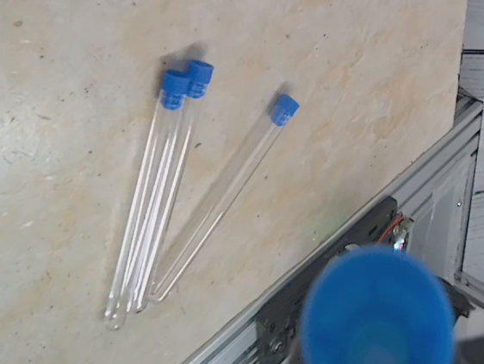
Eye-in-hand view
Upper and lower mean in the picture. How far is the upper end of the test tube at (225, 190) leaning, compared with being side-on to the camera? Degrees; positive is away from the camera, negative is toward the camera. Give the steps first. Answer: Ends: upper (290, 96); lower (152, 297)
Axis, lower to upper (right, down, forward): [0.59, -0.81, 0.08]
Result: 3
